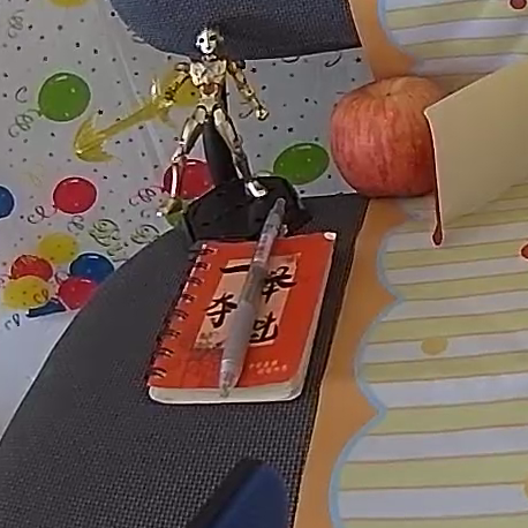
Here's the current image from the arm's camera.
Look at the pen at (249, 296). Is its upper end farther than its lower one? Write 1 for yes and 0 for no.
1
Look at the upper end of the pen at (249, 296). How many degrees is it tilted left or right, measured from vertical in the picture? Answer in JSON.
{"direction": "right", "degrees": 16}
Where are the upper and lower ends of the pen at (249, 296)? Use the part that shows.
(280, 199) and (223, 395)
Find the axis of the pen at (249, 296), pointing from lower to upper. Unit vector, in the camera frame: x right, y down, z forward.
[0.21, -0.67, 0.71]
